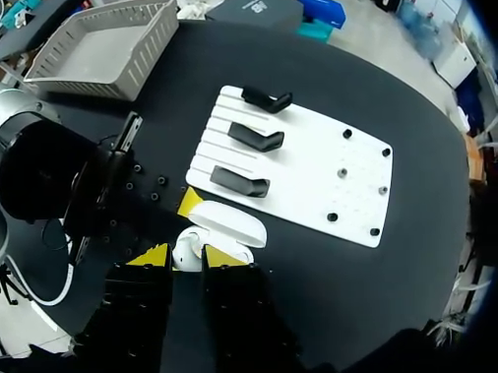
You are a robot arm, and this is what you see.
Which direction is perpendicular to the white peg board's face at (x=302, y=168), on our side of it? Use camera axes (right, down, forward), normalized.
(0.05, -0.15, -0.99)
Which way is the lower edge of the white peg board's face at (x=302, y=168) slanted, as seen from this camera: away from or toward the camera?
Toward.
